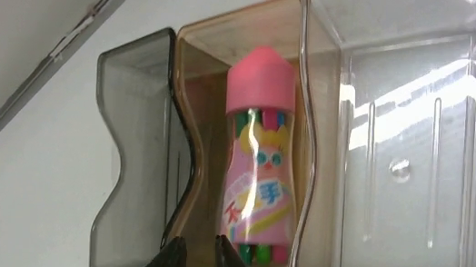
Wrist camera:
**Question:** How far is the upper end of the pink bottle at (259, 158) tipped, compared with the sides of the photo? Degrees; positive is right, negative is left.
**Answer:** 3

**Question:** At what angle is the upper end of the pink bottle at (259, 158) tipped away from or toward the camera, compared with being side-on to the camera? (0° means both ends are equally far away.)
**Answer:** away by 8 degrees

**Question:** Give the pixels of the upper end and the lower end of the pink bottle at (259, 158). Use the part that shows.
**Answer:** (265, 46) and (253, 264)

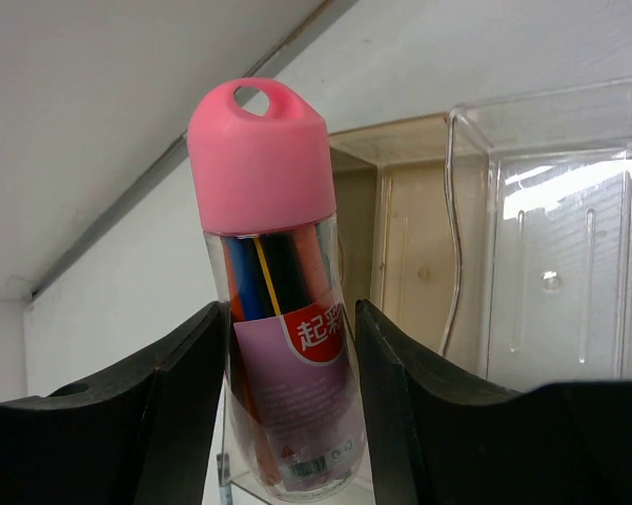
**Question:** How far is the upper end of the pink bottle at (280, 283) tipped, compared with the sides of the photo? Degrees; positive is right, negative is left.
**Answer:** -7

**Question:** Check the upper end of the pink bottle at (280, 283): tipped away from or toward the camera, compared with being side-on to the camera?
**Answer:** toward

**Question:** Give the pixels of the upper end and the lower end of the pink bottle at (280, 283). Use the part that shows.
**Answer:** (254, 77) and (307, 501)

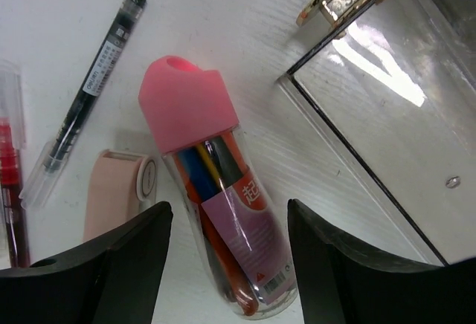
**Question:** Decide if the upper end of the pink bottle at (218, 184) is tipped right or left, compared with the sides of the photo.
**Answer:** left

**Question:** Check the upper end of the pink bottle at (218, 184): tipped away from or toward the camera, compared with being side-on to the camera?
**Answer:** toward

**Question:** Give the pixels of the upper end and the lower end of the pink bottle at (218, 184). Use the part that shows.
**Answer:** (166, 56) and (272, 315)

